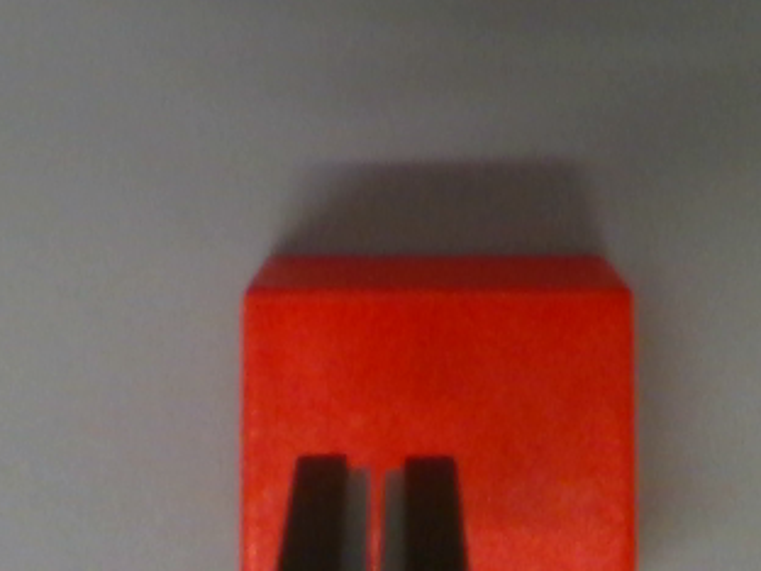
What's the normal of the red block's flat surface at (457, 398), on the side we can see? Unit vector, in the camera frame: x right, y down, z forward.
(-0.03, 0.16, -0.99)
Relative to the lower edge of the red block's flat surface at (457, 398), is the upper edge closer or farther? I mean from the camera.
Closer.
